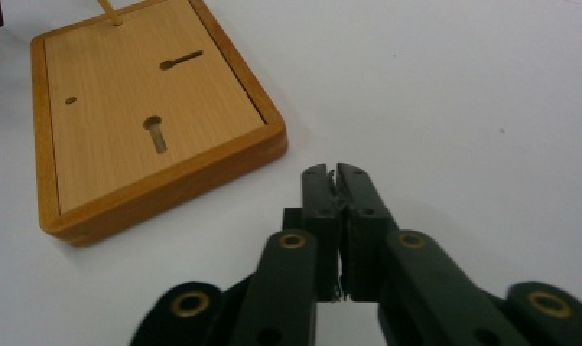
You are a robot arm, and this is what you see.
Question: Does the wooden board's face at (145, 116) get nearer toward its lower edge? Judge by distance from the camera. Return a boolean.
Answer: true

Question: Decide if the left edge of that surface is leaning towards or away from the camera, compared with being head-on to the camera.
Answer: away

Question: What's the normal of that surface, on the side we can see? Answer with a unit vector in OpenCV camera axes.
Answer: x=-0.11, y=-0.53, z=-0.84

